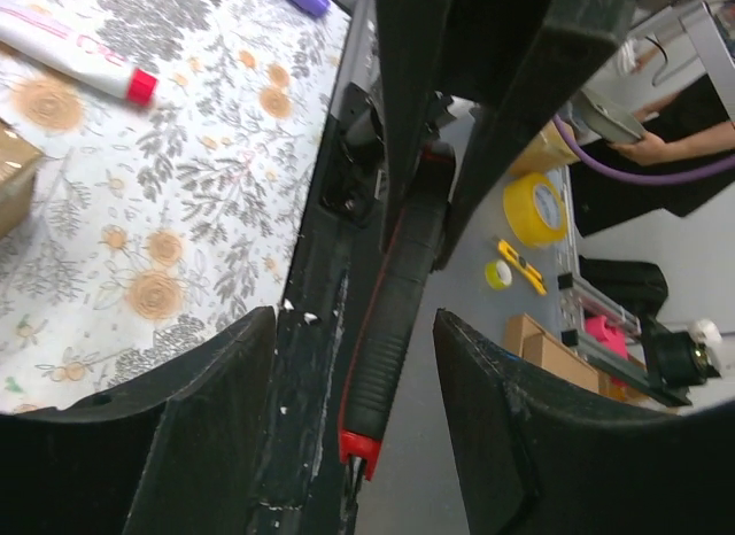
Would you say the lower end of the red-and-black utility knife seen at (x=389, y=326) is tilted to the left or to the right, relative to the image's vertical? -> To the left
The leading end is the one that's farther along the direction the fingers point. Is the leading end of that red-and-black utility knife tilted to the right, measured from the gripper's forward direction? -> Yes
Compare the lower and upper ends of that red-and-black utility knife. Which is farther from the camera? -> The upper end
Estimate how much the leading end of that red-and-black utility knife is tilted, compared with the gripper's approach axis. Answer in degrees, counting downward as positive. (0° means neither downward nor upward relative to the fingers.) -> -10
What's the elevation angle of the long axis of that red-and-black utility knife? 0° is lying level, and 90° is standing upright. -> 4°
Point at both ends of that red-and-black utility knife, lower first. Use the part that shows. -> (x=333, y=529) and (x=440, y=141)
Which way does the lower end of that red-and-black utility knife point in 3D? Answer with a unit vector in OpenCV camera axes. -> x=-0.27, y=0.84, z=-0.47
